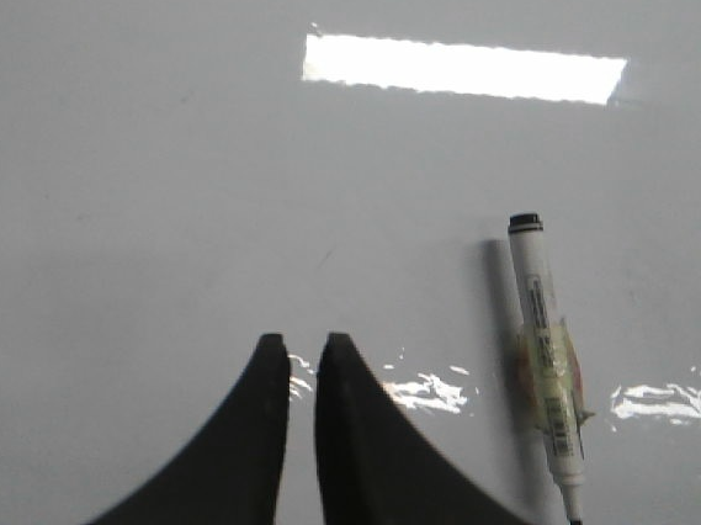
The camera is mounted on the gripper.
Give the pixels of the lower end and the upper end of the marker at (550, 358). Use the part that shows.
(578, 524) and (525, 213)
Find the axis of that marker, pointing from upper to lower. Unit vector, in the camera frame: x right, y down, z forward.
[0.11, 0.99, -0.07]
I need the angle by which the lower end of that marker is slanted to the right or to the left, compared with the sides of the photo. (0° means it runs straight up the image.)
10 deg right
